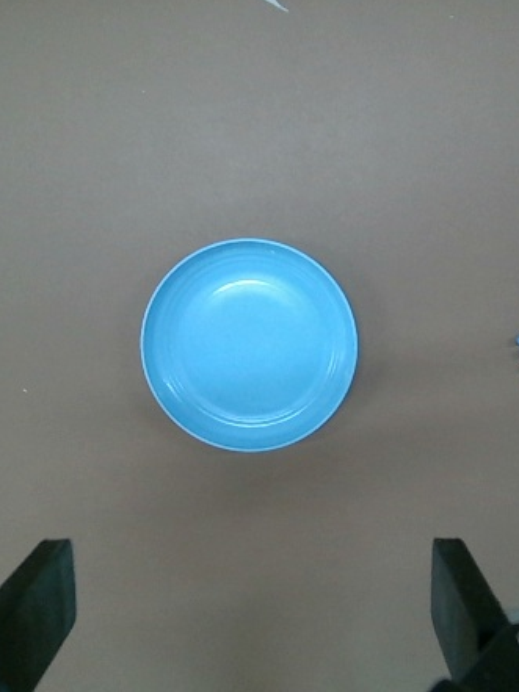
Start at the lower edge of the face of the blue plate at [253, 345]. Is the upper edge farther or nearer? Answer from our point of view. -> nearer
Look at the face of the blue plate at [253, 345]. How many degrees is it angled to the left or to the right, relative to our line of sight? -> 3 degrees left
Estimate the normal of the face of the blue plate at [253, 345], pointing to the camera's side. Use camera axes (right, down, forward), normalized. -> (-0.05, 0.15, -0.99)
